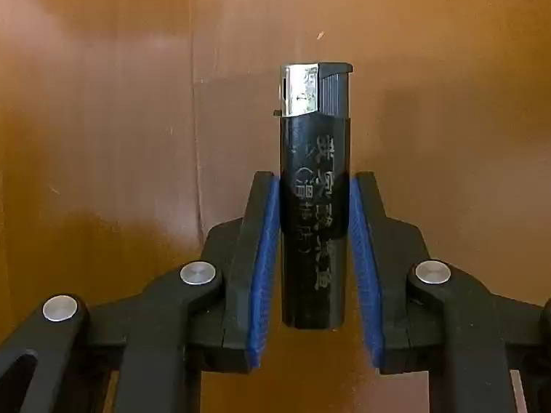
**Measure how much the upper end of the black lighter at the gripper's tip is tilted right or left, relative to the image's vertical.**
0°

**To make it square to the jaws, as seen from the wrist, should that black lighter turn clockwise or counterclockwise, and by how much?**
turn it clockwise by 1°

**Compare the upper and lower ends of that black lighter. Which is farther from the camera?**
lower

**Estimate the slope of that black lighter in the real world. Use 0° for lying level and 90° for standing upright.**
16°

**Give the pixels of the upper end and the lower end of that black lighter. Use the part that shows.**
column 314, row 62 and column 315, row 330

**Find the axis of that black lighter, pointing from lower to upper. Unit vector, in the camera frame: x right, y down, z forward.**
[-0.02, -0.95, -0.30]

